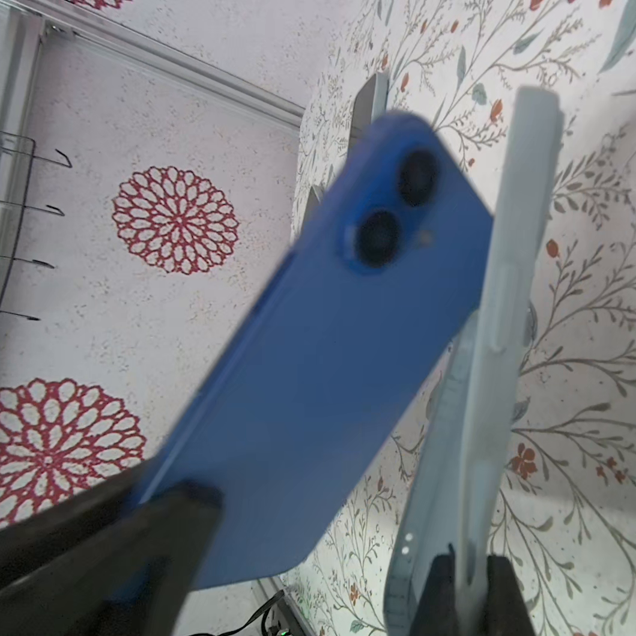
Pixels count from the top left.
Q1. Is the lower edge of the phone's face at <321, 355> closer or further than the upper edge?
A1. further

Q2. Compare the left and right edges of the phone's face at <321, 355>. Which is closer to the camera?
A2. the left edge

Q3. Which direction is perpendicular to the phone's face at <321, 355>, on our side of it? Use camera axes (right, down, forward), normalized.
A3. [0.30, 0.49, -0.82]

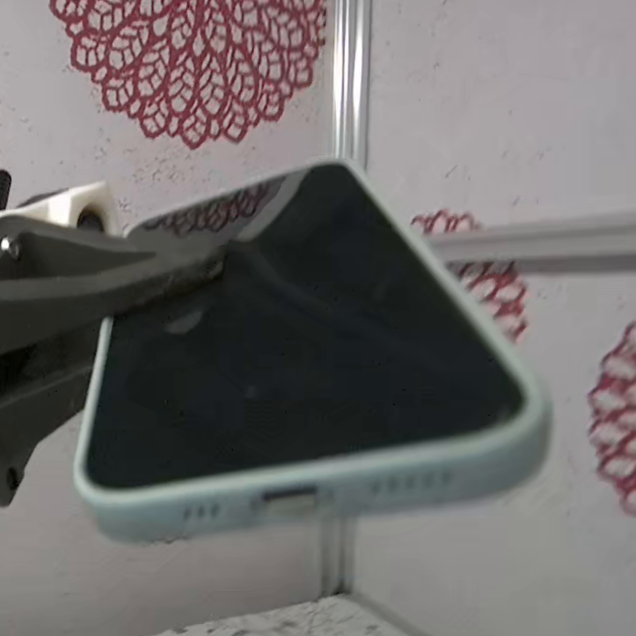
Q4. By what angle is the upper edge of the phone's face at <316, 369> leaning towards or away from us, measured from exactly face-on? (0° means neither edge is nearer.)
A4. 58° away from us

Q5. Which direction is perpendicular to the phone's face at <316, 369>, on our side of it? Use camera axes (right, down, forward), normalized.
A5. [-0.17, -0.87, -0.47]

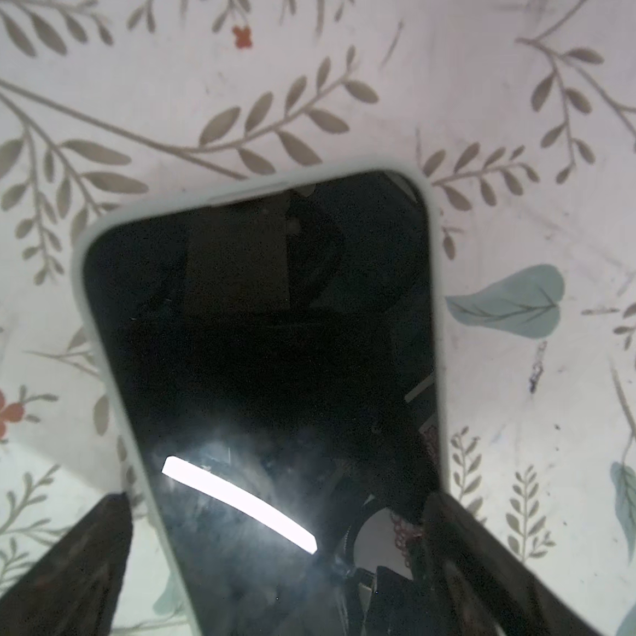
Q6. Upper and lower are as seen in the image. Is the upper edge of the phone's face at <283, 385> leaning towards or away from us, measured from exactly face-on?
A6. towards us

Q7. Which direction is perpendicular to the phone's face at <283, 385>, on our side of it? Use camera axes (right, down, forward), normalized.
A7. [0.17, 0.25, -0.95]

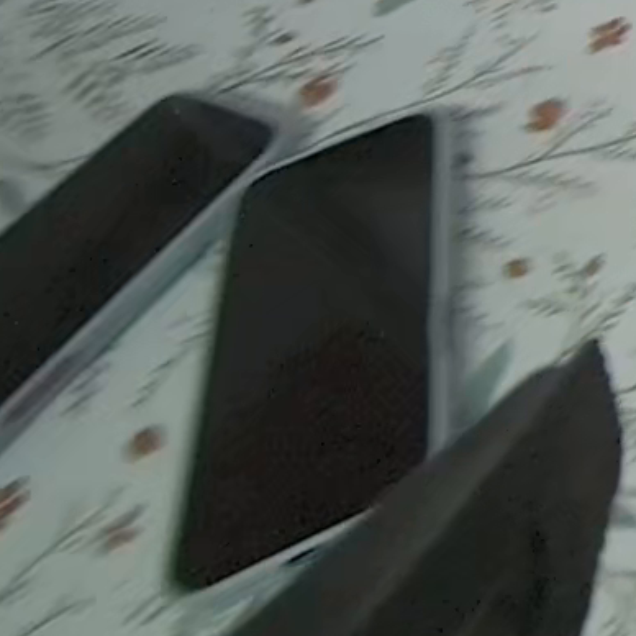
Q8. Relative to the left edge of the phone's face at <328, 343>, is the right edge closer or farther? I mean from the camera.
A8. closer

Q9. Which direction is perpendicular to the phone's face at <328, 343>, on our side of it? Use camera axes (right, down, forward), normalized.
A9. [-0.52, -0.53, -0.67]

